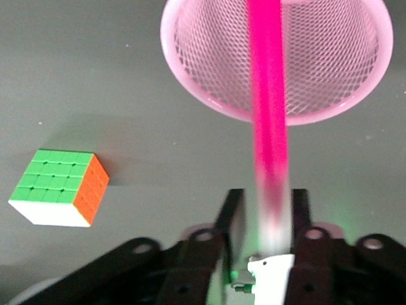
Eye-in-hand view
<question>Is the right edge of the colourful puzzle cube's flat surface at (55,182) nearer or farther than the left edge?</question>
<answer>Nearer</answer>
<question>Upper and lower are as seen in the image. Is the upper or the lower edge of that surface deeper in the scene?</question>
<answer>Upper</answer>
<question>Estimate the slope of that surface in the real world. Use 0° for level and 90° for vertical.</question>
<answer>89 degrees</answer>
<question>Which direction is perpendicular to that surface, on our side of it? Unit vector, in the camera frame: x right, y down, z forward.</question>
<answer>(-0.07, -0.51, -0.86)</answer>
